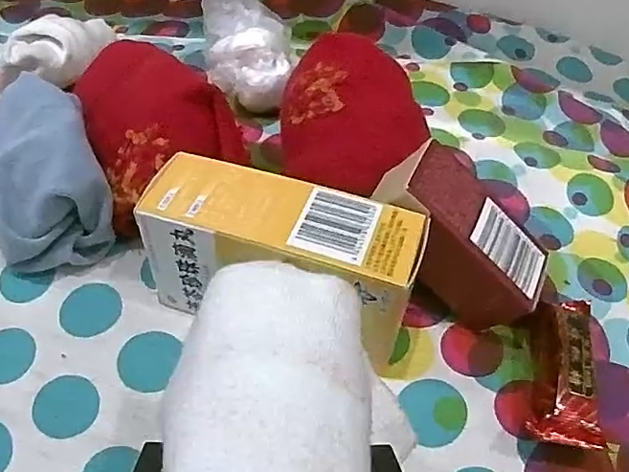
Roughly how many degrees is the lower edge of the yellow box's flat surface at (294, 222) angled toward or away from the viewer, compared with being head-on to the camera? Toward by 42°
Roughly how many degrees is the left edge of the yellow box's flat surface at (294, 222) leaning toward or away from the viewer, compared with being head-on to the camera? Toward by 1°
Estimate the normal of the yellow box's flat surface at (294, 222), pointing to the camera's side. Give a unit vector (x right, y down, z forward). (0.04, -0.65, -0.76)
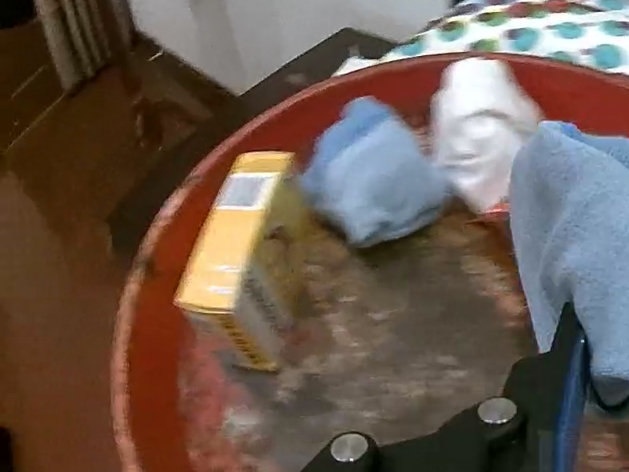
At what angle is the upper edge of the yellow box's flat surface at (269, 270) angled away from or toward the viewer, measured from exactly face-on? Toward by 4°
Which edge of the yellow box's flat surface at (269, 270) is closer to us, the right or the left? Left
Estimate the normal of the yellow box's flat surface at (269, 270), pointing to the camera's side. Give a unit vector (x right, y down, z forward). (0.92, 0.02, -0.39)
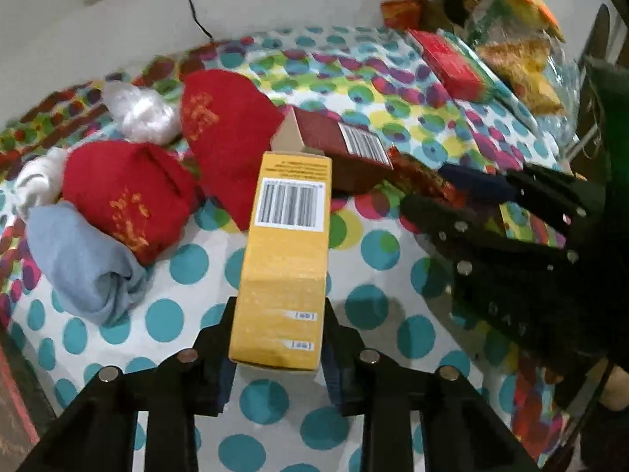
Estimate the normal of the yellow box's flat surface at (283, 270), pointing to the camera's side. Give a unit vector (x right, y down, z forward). (0.10, -0.41, -0.91)
